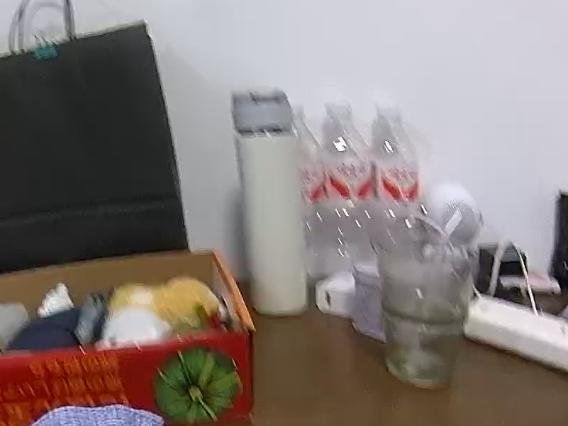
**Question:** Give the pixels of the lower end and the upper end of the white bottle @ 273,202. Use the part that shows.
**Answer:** 280,316 and 258,89

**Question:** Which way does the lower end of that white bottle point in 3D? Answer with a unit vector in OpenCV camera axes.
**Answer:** (0.05, 0.99, 0.15)

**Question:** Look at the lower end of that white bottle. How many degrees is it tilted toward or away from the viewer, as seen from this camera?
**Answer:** 8° away

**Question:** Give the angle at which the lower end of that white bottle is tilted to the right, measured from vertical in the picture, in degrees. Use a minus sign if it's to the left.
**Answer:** 5

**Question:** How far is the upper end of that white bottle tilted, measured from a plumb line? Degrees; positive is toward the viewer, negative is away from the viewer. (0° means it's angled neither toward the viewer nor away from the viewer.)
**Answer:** -1

